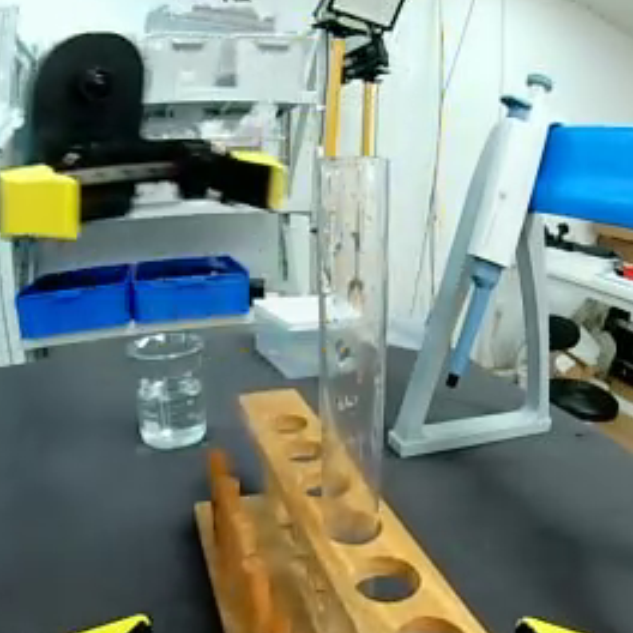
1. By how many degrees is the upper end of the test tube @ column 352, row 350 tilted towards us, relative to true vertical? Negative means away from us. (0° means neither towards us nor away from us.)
2
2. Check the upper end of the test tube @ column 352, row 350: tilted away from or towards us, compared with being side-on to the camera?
Towards
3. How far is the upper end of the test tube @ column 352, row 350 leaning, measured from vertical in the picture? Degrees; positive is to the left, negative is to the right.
0
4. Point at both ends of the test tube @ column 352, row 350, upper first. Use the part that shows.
column 352, row 158 and column 350, row 543
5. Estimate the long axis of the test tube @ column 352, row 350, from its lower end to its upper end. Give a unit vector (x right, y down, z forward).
[-0.02, -0.97, -0.26]
